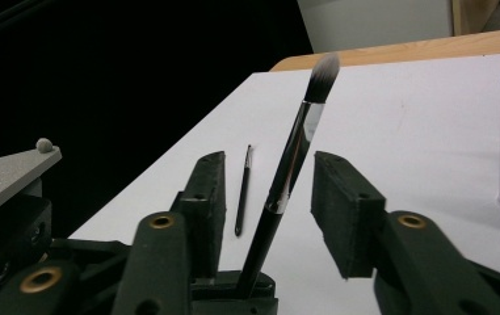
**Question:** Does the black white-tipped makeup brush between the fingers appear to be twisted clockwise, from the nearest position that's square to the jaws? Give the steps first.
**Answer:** Ends: lower (241, 298); upper (332, 52)
Axis, upper to lower (right, down, forward): [-0.24, 0.85, 0.48]
Fingers: [-0.02, -0.31, 0.95]
Result: Yes.

